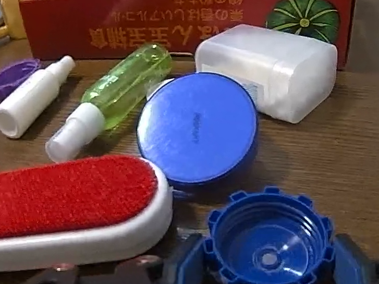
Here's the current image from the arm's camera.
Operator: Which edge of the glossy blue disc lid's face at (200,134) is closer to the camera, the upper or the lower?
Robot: Lower
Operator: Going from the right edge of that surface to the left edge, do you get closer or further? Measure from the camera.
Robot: Further
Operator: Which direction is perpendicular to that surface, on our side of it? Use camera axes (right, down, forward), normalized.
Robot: [-0.20, -0.43, -0.88]
